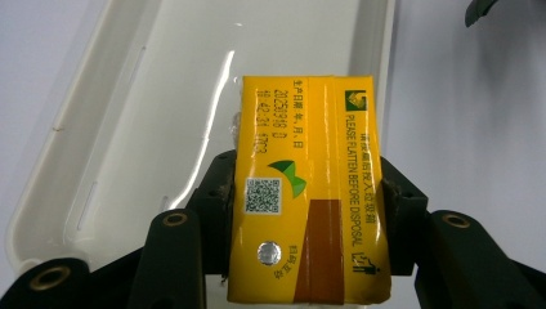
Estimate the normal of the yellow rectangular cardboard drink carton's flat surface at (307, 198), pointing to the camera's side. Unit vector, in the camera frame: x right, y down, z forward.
x=-0.03, y=-0.31, z=-0.95
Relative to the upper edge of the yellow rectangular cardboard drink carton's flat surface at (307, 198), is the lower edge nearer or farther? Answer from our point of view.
nearer
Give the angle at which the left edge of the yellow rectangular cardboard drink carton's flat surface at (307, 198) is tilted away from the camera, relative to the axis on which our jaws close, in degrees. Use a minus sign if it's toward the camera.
2
